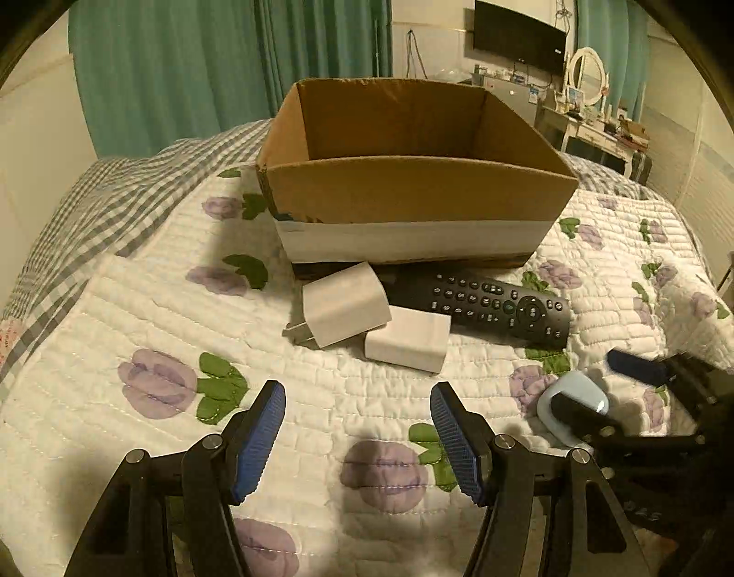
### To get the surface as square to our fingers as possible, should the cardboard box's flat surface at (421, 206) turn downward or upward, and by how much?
turn it up by 44 deg

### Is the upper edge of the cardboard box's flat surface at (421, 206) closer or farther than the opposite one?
closer

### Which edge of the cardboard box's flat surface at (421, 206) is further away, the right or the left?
right

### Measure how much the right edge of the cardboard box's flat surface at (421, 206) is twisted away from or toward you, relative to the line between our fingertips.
away by 5 deg

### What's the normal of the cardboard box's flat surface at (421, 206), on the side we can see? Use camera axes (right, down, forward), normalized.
[0.10, 0.81, -0.58]

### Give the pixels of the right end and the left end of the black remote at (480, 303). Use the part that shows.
(569, 331) and (387, 277)

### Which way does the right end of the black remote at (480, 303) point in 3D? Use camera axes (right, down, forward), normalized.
[0.95, 0.25, -0.19]

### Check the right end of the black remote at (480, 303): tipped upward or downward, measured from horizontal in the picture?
down

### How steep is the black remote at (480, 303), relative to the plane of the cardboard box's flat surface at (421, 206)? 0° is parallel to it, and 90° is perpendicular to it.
24 deg

